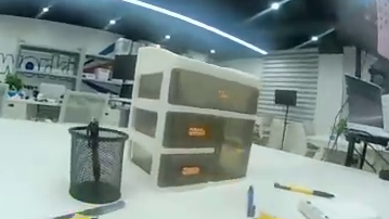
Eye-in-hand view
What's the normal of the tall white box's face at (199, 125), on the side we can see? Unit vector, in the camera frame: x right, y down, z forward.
[0.59, 0.10, -0.80]
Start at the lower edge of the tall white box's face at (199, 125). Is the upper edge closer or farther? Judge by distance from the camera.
Closer.
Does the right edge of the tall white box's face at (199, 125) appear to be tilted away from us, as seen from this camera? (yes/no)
Yes.
